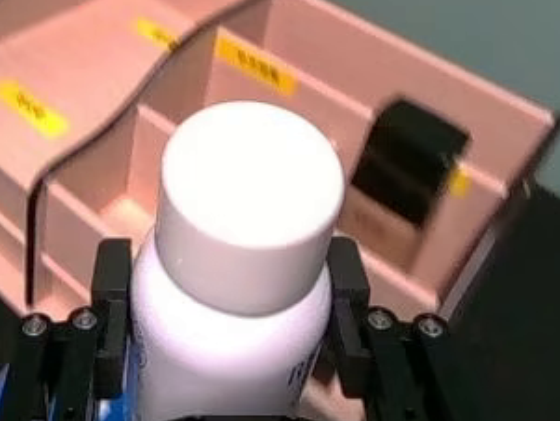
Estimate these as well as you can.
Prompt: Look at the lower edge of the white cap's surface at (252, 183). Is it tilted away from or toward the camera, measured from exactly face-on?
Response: Toward the camera

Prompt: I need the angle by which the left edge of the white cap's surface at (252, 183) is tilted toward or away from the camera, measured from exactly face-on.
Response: Toward the camera by 7 degrees

